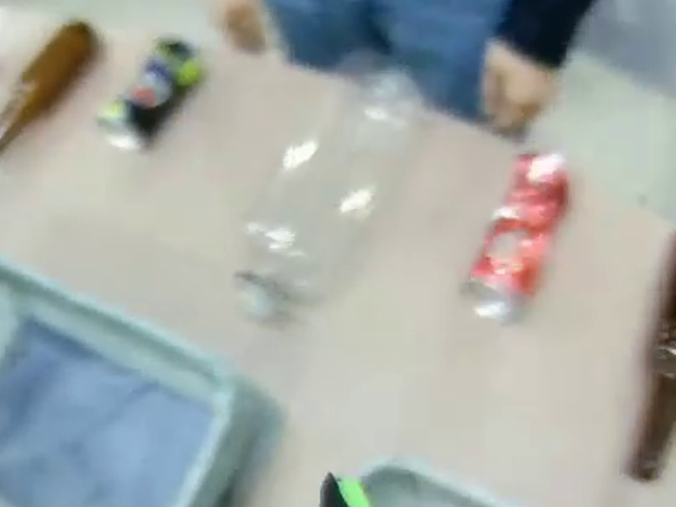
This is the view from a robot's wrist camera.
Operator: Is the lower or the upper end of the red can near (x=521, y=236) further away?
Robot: Upper.
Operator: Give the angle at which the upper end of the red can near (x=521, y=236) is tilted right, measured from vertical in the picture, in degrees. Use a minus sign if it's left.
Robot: 21
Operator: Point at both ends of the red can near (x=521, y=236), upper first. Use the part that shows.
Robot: (x=552, y=151) and (x=487, y=319)
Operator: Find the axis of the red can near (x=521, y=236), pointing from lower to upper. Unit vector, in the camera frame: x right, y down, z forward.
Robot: x=0.46, y=-0.82, z=0.35
